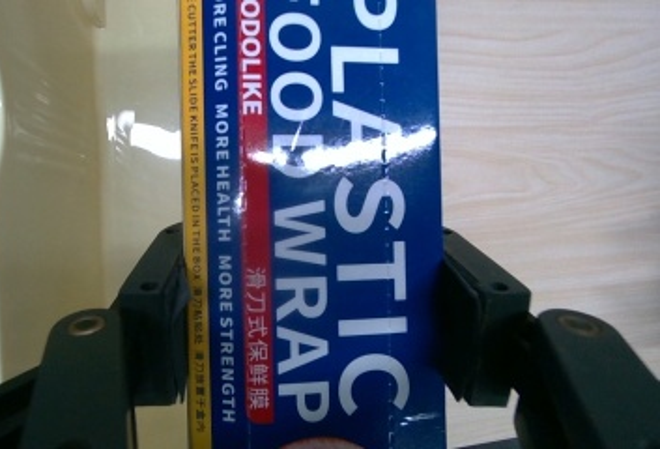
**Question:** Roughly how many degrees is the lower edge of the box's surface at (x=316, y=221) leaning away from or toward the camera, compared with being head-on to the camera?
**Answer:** Toward by 1 degree.

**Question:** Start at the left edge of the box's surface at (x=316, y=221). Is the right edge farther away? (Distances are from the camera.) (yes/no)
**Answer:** Yes.

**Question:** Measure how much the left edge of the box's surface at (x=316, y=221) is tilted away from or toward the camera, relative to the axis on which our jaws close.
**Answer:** Toward by 4 degrees.

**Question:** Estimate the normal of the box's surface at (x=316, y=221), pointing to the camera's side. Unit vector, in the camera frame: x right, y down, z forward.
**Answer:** x=0.23, y=-0.02, z=-0.97

